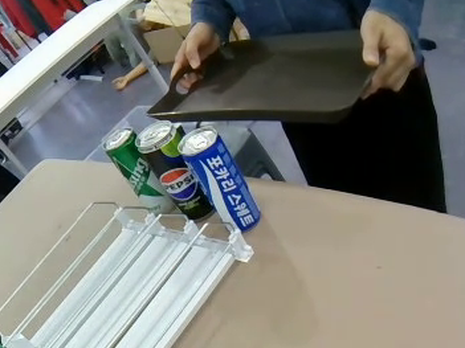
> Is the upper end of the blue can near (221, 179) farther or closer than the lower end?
Closer.
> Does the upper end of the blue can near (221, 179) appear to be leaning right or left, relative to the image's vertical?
Left.
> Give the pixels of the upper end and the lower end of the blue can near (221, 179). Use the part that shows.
(191, 131) and (250, 228)
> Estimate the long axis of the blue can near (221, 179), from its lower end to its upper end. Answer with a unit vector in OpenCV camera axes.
x=-0.44, y=-0.78, z=-0.45
